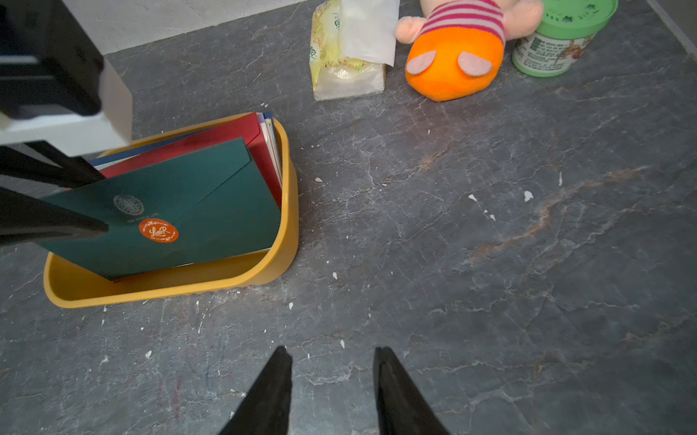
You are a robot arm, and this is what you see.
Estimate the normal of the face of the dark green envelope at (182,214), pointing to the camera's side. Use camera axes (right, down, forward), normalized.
(0.17, 0.70, -0.70)
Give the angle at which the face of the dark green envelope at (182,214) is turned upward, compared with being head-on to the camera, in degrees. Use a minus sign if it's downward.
-46
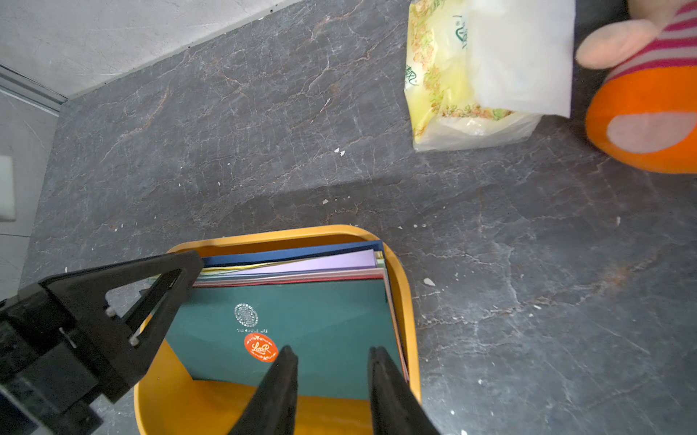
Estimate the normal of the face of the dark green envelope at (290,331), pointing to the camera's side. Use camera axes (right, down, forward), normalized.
(-0.20, 0.40, -0.90)
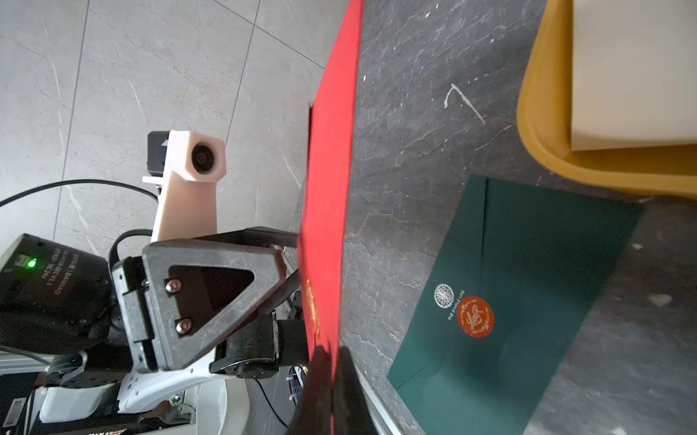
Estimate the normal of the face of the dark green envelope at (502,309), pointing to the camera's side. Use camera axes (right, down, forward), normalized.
(-0.80, -0.19, -0.56)
